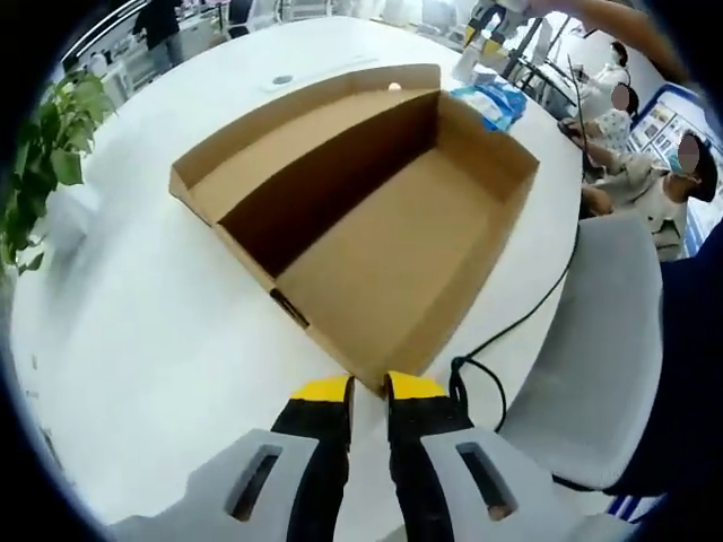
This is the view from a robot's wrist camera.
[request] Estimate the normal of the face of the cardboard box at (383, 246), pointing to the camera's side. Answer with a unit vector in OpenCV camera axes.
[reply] [0.12, -0.32, -0.94]
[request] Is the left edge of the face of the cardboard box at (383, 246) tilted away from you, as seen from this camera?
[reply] no
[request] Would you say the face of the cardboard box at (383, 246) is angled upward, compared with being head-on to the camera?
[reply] yes
